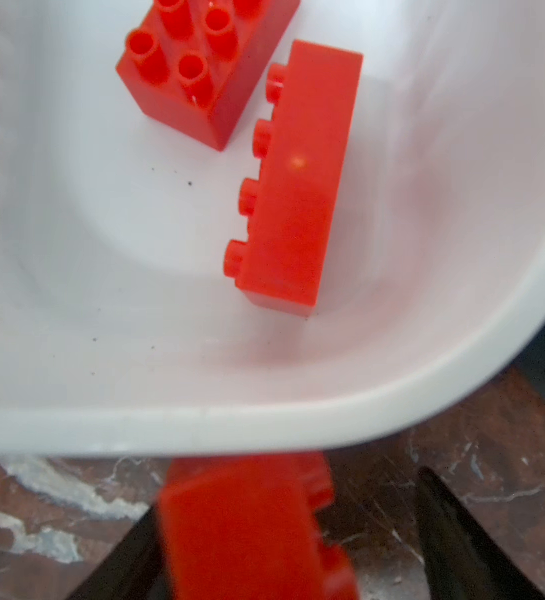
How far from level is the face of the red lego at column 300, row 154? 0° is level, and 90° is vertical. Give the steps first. Normal (right, down, forward): [-0.18, -0.16, -0.97]
Up: [-0.09, -0.11, -0.99]
Result: 6 deg
